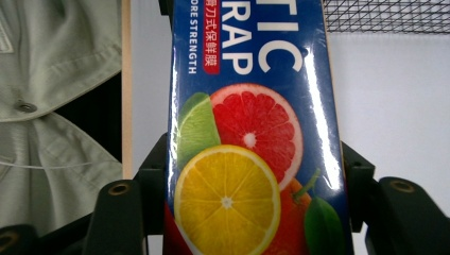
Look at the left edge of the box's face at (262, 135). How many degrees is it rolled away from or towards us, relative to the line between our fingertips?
towards us by 1 degree

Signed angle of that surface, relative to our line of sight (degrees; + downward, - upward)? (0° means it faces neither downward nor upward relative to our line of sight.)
-10

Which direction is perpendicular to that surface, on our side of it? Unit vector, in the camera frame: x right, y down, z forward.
(0.03, -0.20, -0.98)

